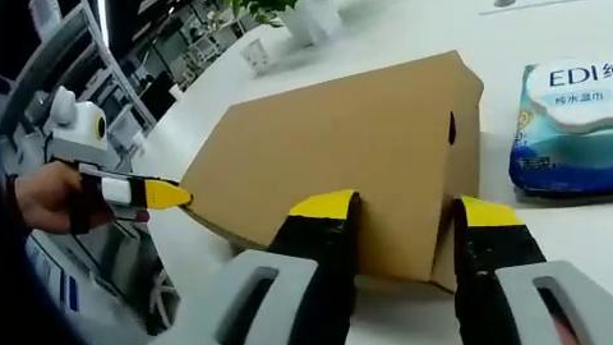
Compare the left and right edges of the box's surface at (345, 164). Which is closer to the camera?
right
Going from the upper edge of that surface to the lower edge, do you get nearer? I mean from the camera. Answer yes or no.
yes
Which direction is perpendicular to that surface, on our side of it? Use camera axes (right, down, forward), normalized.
(-0.62, -0.49, -0.62)
